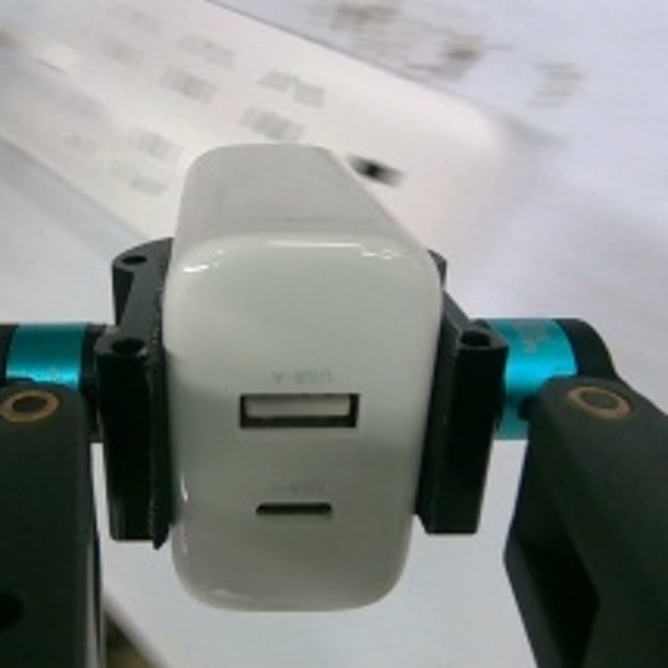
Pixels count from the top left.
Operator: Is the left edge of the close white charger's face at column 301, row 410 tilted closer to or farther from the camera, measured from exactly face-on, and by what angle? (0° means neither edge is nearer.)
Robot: 7 degrees closer to the camera
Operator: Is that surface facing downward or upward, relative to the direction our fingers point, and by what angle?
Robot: 2 degrees downward
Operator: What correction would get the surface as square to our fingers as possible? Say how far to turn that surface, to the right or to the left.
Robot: turn it 1 degree to the right
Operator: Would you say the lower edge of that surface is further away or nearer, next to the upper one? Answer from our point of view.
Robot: further away
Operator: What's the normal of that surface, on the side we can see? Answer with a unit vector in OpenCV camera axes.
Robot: x=0.15, y=0.38, z=-0.91
